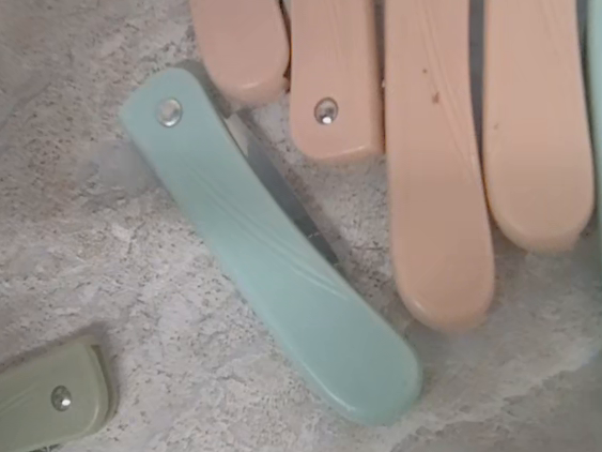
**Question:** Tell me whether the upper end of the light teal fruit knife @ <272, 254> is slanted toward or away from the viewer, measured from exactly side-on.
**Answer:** Away from the viewer

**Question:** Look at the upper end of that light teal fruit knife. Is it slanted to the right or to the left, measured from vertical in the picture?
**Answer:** To the left

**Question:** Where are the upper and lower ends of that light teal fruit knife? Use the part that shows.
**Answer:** <146, 81> and <394, 422>

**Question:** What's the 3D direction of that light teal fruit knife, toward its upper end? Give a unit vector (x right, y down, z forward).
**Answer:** x=-0.59, y=-0.74, z=0.33

